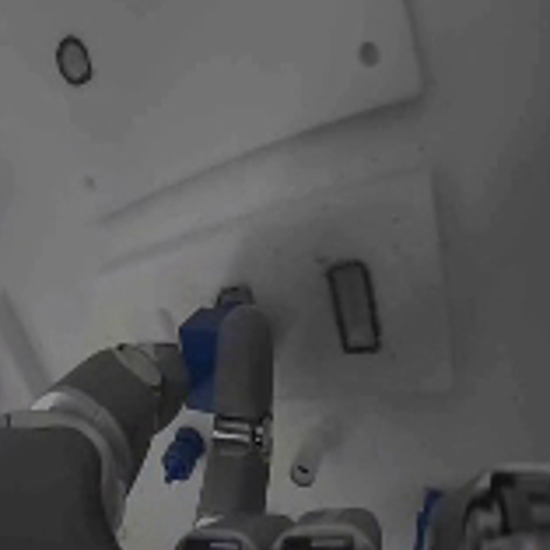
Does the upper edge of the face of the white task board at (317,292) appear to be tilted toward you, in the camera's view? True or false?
true
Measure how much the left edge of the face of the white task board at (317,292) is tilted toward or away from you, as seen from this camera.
16 degrees away
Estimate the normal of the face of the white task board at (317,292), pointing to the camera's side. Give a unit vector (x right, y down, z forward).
(-0.31, 0.43, -0.85)
